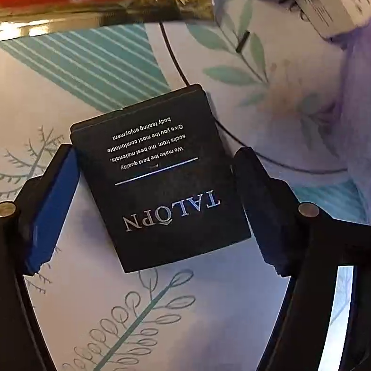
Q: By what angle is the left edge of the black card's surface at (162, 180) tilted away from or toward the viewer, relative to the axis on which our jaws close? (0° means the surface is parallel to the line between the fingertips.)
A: Away by 2°
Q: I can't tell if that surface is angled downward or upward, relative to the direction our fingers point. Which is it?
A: Up
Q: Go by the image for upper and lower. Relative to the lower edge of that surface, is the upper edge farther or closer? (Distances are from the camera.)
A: Closer
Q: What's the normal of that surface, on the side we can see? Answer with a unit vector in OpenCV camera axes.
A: x=0.08, y=0.27, z=-0.96
